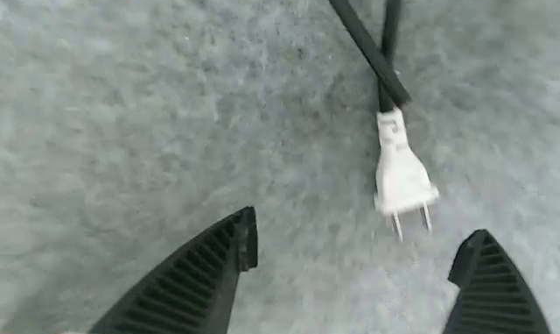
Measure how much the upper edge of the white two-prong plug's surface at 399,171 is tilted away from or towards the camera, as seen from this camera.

towards the camera by 20 degrees

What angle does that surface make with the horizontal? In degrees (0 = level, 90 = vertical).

6 degrees

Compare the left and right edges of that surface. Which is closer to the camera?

the left edge

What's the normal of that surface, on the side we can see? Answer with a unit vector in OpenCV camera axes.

(0.09, 0.31, -0.95)

